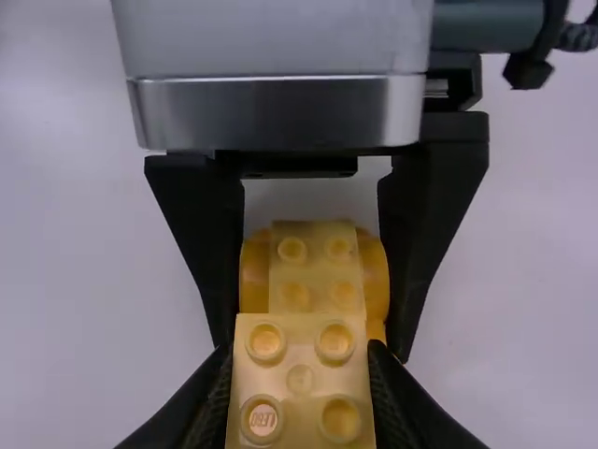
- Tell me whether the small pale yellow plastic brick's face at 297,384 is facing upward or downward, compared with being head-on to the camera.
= up
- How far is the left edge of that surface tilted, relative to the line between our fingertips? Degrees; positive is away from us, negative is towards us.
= -3
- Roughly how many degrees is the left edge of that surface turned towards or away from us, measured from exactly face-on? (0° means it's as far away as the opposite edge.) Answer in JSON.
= {"direction": "towards", "degrees": 2}
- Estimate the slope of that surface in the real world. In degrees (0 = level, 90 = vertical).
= 1 degree
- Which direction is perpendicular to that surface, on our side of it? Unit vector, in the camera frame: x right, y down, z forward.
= [0.04, -0.54, -0.84]
